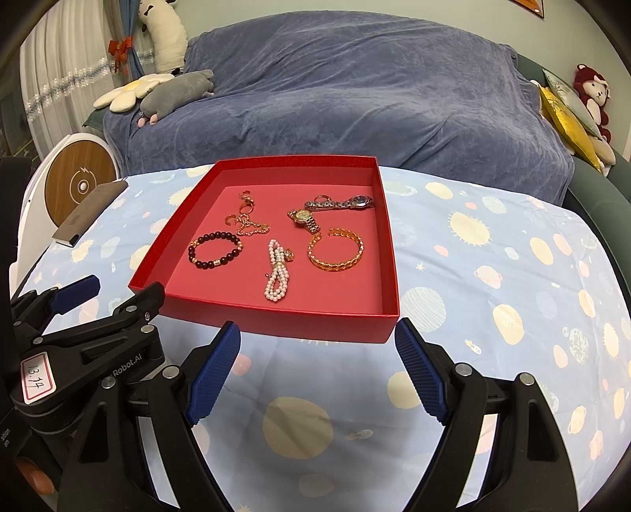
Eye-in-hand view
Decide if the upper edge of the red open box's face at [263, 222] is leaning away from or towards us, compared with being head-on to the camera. Away from us.
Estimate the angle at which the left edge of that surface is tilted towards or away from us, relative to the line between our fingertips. Away from us by 3 degrees.
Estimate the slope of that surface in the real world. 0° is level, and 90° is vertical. 1 degree.
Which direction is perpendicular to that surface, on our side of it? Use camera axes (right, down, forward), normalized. [-0.05, -0.66, -0.75]
